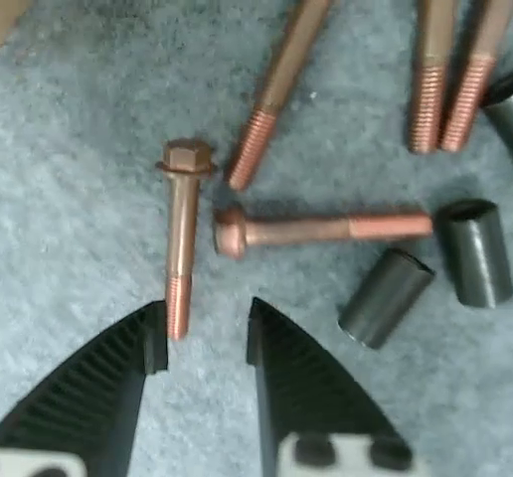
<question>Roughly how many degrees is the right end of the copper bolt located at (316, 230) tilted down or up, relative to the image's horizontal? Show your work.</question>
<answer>Ends: right (432, 224); left (215, 235)
Result: 3° up</answer>
